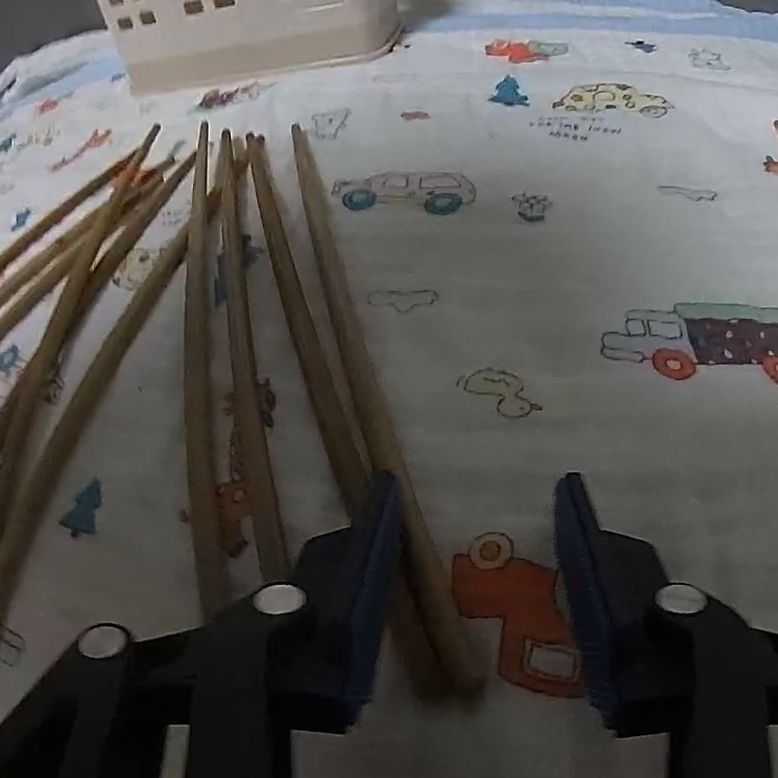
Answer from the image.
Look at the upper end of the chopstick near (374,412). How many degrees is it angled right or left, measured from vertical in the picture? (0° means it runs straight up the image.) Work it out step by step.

Ends: upper (293,125); lower (473,692)
Result: 18° left.

